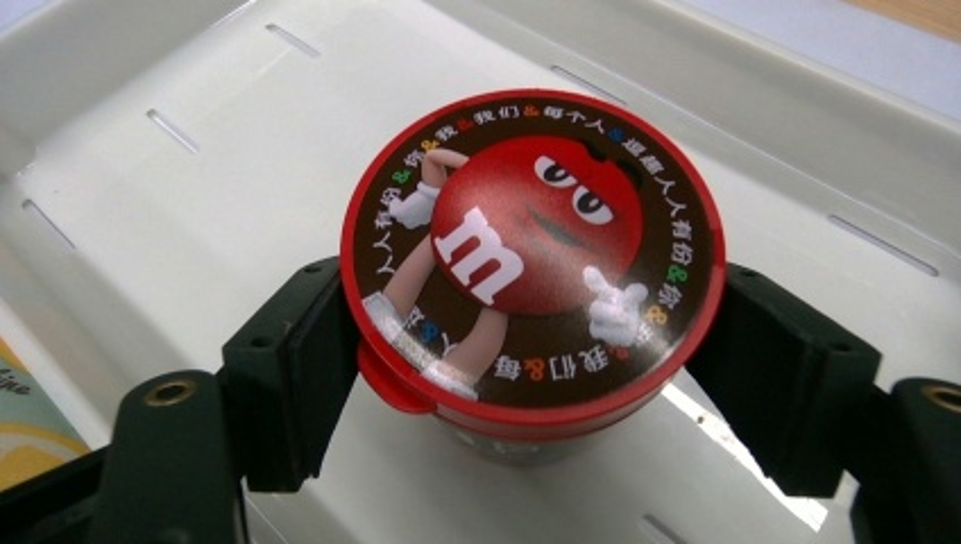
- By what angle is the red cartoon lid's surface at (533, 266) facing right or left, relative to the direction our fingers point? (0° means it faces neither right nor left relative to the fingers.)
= left by 4 degrees
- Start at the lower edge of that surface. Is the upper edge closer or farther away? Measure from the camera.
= farther away
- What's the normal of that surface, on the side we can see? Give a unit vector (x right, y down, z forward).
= (-0.05, -0.41, -0.91)
